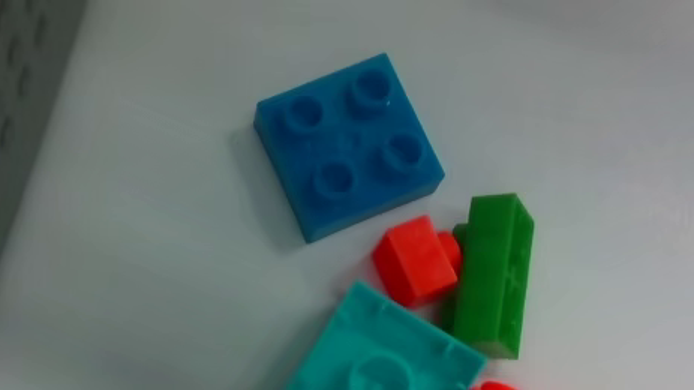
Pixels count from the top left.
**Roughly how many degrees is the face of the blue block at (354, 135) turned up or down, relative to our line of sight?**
25 degrees up

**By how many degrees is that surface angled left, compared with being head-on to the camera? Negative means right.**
-10

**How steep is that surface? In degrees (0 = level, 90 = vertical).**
1 degree

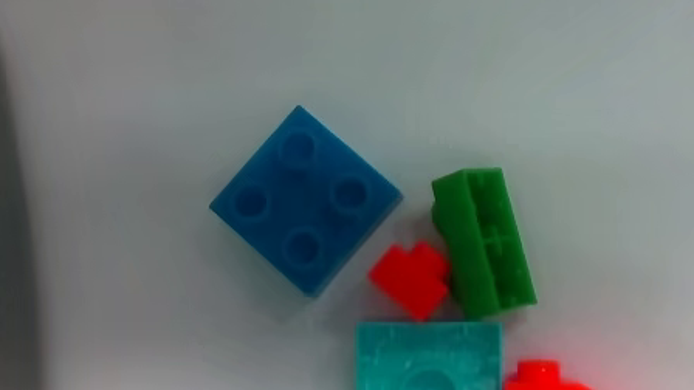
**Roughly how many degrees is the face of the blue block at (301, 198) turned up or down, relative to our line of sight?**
6 degrees up

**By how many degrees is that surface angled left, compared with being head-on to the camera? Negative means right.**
11

